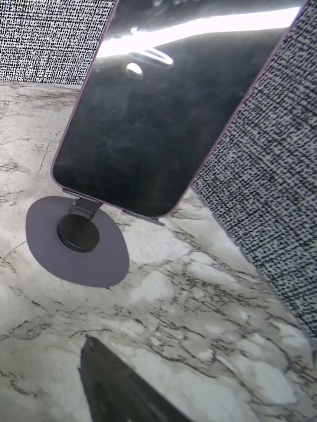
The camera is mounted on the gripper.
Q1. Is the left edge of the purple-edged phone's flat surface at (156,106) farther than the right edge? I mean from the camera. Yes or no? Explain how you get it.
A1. Normal (right, down, forward): x=0.22, y=0.27, z=-0.94
Result: no

